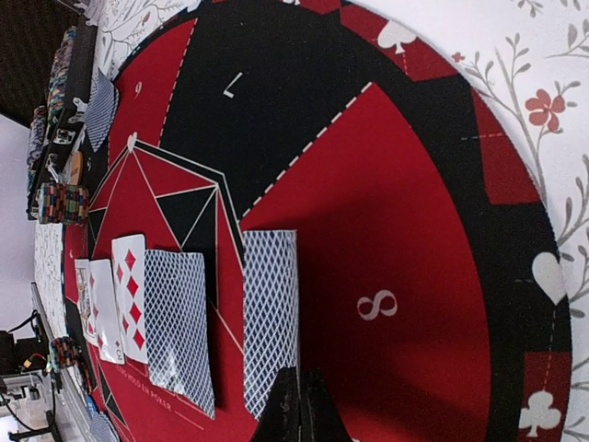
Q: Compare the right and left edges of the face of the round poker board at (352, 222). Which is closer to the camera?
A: right
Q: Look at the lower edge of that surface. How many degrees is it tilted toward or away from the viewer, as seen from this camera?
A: toward by 2°
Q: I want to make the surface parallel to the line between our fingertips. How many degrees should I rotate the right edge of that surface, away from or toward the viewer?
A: turn it away from the viewer by 35°
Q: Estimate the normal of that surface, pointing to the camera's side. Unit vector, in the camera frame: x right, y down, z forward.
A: [-0.58, -0.04, -0.81]
